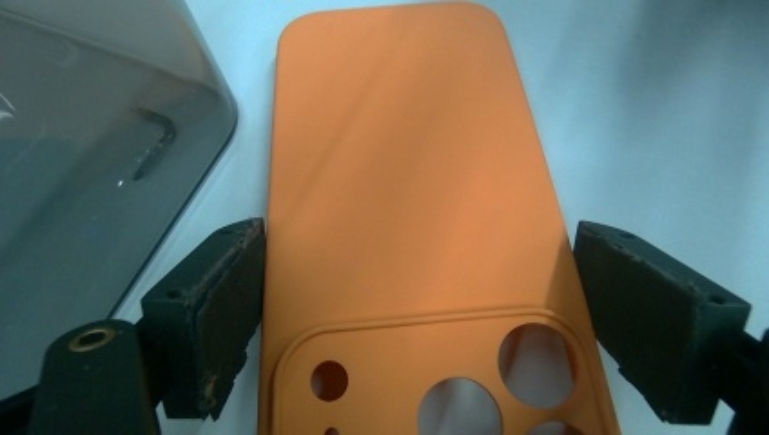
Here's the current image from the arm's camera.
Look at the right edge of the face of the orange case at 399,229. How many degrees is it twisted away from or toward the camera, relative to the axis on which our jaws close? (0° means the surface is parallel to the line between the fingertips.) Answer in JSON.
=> {"direction": "toward", "degrees": 2}
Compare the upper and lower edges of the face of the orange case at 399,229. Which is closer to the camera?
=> The lower edge.
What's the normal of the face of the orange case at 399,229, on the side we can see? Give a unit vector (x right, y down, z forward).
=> [-0.02, -0.44, -0.90]
